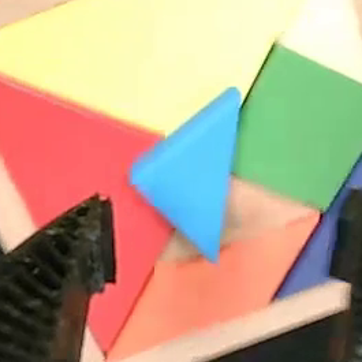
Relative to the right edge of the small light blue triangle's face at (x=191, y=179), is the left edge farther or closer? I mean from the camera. closer
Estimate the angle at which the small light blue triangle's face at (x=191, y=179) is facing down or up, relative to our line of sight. down by 23 degrees
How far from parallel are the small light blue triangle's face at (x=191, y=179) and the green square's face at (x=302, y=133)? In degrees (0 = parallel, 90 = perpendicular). 1 degree
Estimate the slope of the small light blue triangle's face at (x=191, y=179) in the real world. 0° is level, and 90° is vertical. 2 degrees
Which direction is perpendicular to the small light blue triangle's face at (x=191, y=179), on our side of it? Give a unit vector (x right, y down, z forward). (0.15, 0.39, -0.91)
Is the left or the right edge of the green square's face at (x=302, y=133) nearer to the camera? left
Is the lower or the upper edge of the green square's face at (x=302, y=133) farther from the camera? lower
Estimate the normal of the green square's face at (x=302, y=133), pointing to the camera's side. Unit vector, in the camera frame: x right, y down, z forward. (0.16, 0.38, -0.91)
